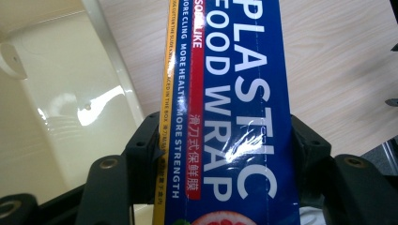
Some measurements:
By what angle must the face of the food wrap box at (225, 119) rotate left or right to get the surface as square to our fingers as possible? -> Turn it 3° left.
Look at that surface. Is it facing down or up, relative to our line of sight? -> Up.
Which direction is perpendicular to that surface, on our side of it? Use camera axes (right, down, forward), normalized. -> [0.04, -0.28, -0.96]
